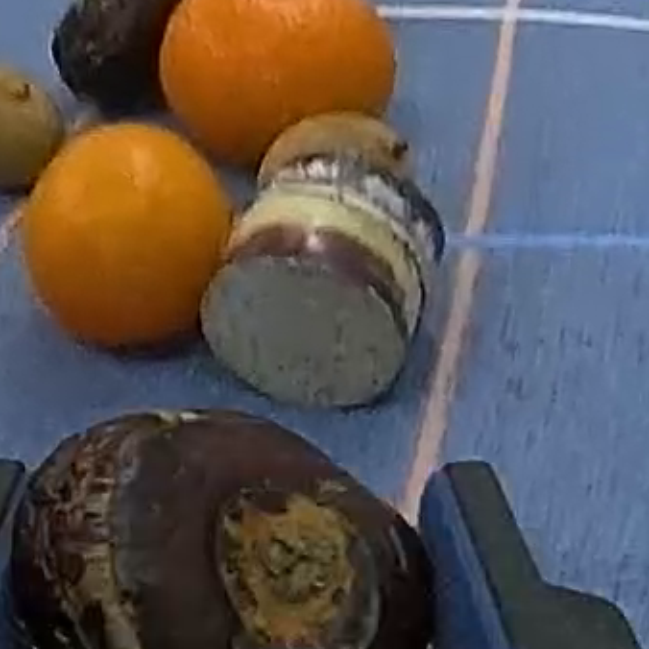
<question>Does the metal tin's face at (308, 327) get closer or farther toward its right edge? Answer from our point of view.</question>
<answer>Closer</answer>
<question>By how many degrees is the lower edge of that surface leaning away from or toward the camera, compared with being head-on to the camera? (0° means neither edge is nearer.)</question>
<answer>40 deg away from the camera</answer>
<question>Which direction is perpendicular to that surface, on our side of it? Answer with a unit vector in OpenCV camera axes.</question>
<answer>x=-0.24, y=0.61, z=-0.75</answer>
